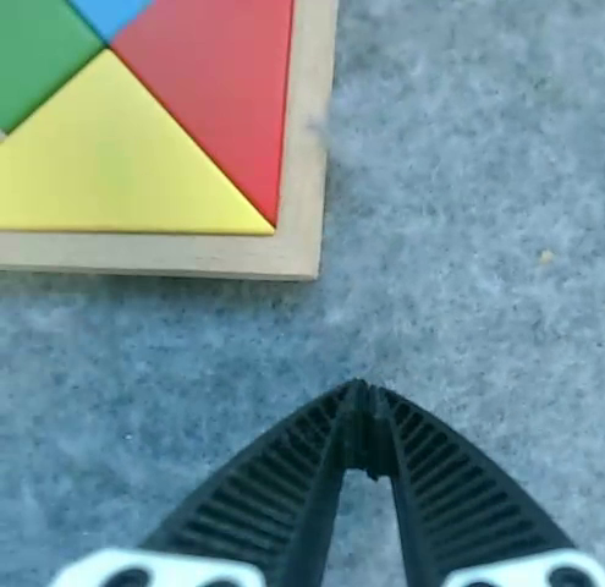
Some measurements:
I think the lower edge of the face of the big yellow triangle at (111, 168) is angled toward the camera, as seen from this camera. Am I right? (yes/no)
Yes
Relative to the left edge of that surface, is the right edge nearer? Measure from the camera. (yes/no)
Yes
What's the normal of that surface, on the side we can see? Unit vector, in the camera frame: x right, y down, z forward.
(-0.25, -0.13, -0.96)
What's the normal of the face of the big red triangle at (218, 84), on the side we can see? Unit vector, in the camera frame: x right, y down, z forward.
(-0.23, -0.14, -0.96)
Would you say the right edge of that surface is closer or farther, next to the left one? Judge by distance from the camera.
Closer
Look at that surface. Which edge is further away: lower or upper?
Upper
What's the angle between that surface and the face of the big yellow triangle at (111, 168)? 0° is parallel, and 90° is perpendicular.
1°
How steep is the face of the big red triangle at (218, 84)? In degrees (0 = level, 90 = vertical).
0°
